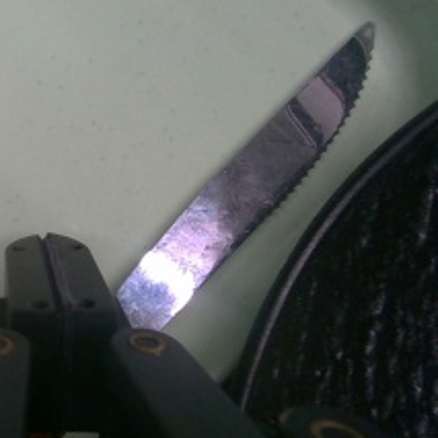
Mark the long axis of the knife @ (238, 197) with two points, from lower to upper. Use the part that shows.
(126, 320) and (390, 32)
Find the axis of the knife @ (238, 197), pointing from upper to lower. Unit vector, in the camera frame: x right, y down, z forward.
[-0.61, 0.74, -0.29]
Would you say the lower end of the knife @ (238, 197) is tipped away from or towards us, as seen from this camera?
towards
